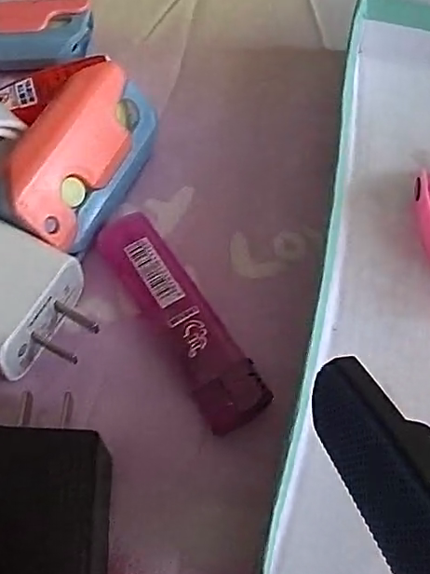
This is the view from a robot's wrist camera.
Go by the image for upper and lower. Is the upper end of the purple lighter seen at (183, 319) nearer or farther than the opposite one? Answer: farther
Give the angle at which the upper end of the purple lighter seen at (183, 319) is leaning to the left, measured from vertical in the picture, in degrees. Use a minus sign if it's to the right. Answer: 34
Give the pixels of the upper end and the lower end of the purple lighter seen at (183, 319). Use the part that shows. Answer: (115, 218) and (251, 419)
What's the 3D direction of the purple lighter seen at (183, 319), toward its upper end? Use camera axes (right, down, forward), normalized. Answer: [-0.54, -0.73, 0.41]
